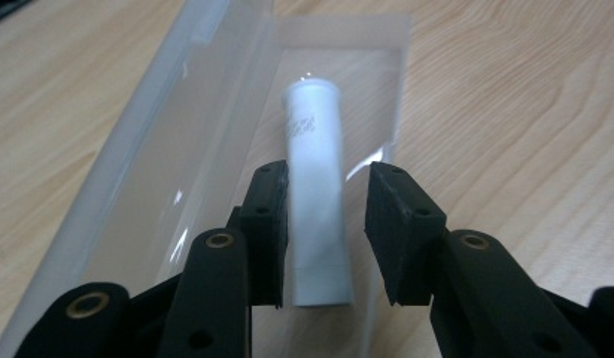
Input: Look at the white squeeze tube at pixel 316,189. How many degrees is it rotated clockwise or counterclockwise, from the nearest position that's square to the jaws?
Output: counterclockwise by 1°
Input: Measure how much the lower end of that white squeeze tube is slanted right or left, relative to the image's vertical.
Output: right by 2°
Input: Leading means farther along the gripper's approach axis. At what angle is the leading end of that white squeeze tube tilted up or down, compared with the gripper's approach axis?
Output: up by 52°
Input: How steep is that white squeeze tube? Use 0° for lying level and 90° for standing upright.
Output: 7°
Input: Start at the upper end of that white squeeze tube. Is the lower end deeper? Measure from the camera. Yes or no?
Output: no
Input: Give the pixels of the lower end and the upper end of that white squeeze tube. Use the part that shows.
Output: 320,304 and 312,77
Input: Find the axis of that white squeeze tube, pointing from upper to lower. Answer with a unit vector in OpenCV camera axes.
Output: (0.02, 0.94, -0.34)
